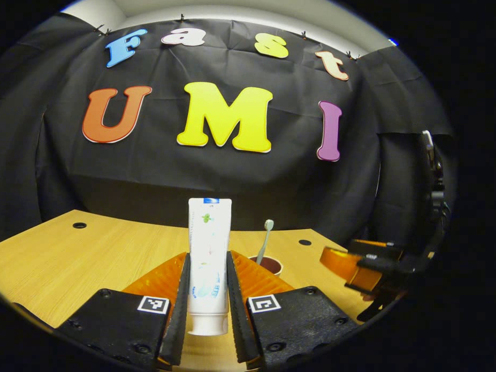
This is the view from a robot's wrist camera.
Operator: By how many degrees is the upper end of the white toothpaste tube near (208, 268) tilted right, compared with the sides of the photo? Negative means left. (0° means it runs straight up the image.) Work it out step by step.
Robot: Ends: upper (211, 198); lower (205, 335)
Result: 2
